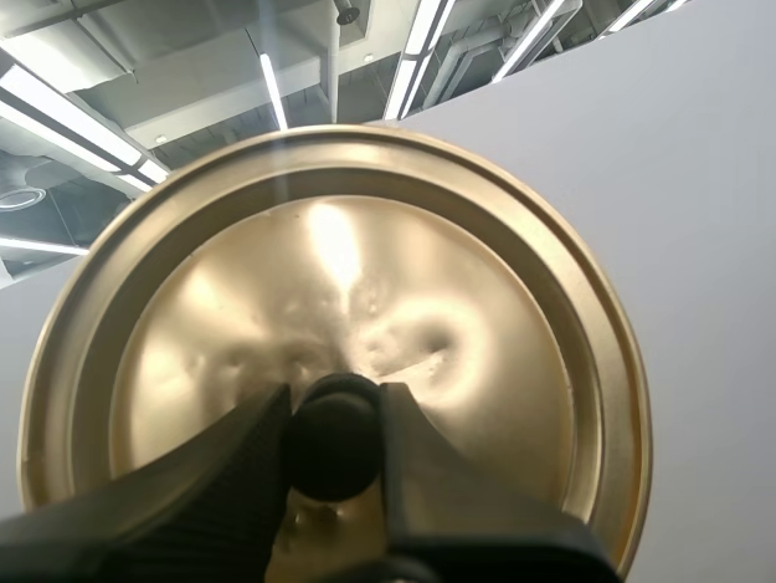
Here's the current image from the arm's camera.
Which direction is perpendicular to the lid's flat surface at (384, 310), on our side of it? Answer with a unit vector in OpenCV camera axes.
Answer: [0.03, -0.06, -1.00]
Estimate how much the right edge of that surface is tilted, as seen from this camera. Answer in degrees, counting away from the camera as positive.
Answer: 2
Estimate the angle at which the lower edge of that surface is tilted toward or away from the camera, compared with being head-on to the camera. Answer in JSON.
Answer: {"direction": "toward", "degrees": 2}
